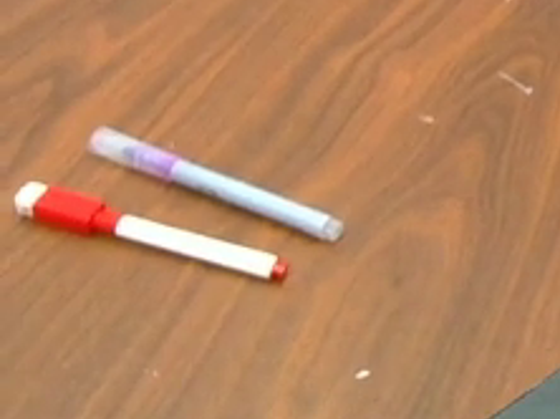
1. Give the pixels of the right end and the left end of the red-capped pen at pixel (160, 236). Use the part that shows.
(286, 272) and (15, 196)
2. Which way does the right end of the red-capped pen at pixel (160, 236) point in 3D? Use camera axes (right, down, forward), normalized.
(0.92, 0.32, -0.22)
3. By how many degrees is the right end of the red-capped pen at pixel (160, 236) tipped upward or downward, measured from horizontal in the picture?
16 degrees down
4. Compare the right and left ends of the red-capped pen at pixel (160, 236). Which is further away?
left
